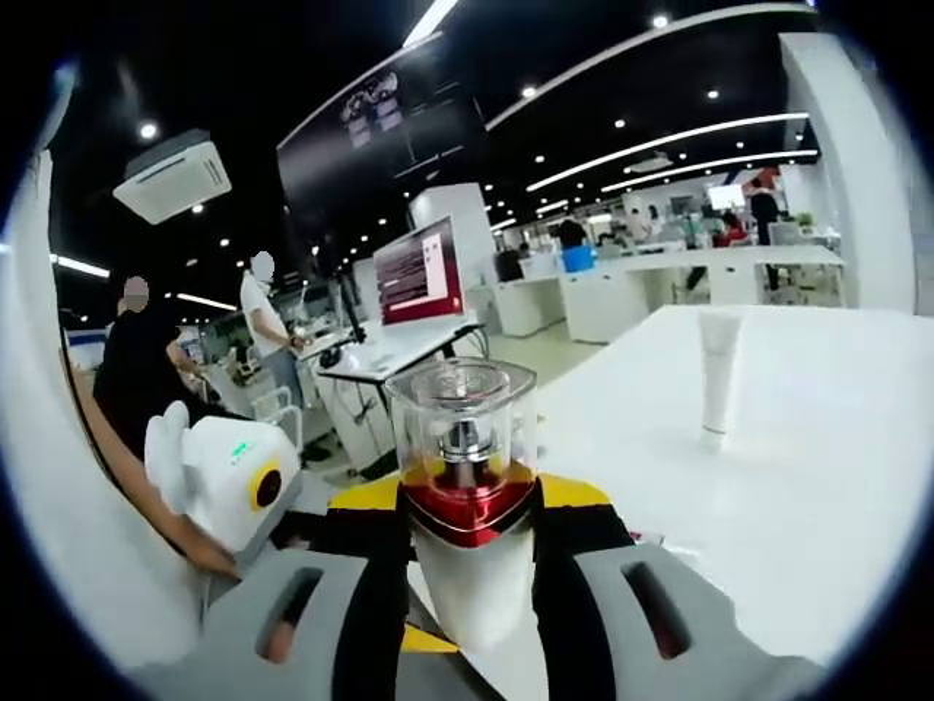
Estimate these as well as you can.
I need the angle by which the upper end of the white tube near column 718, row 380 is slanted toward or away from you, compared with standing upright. Away from me by 3 degrees.
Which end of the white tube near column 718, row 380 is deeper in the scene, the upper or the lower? The lower end.
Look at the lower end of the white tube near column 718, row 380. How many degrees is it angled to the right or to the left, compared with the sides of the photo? To the left by 3 degrees.
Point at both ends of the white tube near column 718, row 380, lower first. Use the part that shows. column 710, row 448 and column 717, row 311
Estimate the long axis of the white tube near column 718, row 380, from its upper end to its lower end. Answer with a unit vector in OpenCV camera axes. [0.23, 0.95, 0.22]
